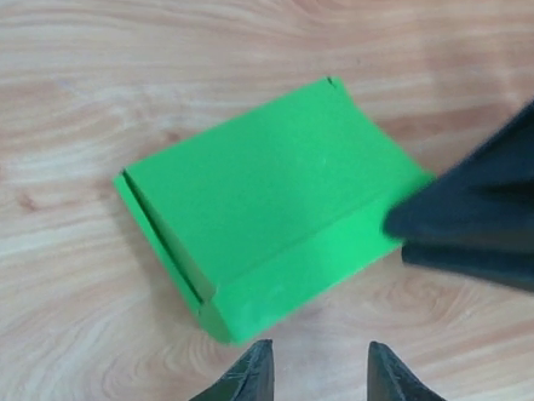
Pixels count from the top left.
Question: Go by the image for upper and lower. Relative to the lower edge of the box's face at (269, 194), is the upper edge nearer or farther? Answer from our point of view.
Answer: Farther.

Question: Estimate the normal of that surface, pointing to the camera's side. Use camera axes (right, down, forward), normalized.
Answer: x=-0.01, y=-0.61, z=-0.79

